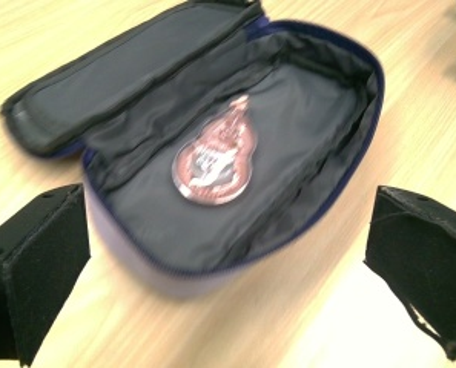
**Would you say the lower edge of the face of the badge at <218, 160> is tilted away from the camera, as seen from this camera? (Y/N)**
N

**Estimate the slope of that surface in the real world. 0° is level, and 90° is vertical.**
1 degree.

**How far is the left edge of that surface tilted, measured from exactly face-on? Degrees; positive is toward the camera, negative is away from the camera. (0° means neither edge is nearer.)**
4

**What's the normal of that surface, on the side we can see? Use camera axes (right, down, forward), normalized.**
(0.08, -0.50, -0.86)

